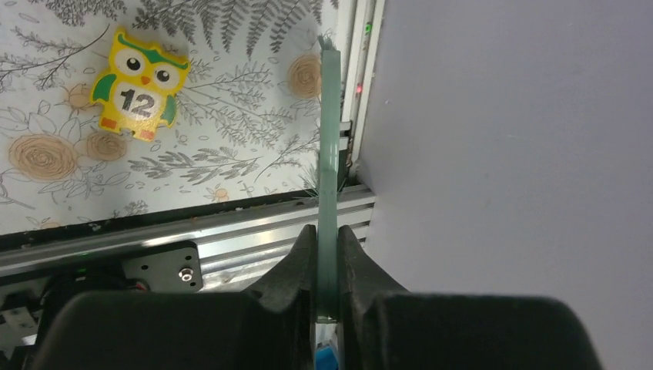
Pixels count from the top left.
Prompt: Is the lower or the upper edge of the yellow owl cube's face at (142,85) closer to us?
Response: upper

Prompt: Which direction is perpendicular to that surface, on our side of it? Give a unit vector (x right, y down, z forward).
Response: (0.40, 0.50, -0.77)

